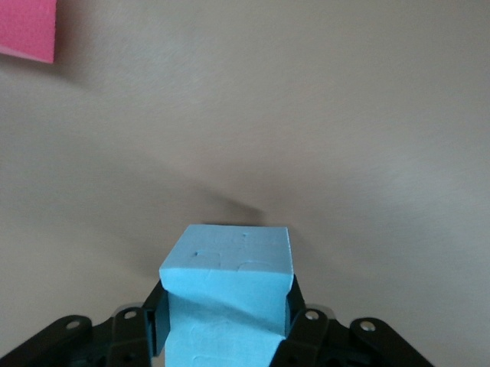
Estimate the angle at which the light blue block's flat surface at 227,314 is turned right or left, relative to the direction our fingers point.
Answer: 2° left
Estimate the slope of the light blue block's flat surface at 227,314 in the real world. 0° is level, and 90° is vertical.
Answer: 2°
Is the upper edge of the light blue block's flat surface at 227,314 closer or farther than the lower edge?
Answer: closer
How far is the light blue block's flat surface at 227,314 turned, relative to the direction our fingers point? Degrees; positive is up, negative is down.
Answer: -7
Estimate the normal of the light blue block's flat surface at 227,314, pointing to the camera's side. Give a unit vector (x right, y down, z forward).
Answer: [-0.05, 0.20, -0.98]
